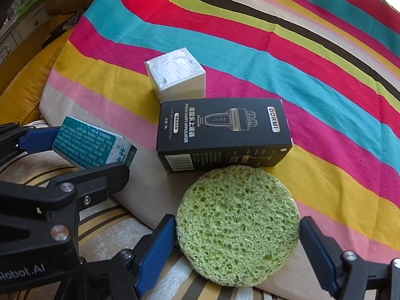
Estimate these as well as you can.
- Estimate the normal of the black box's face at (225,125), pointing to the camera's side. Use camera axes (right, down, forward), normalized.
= [-0.06, -0.41, -0.91]
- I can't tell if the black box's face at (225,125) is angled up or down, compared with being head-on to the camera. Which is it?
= Up.
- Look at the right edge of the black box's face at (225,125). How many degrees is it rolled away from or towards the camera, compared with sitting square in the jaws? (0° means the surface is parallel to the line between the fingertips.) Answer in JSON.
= {"direction": "away", "degrees": 7}
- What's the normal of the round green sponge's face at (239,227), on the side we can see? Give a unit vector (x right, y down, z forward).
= [-0.11, -0.43, -0.90]
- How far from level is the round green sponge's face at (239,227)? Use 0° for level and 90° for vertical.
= 3°.
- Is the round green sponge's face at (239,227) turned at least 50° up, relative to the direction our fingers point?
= No.
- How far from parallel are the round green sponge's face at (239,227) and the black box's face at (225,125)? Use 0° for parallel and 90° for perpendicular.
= 3°.
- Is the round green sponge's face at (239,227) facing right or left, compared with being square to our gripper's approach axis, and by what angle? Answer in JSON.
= {"direction": "right", "degrees": 5}
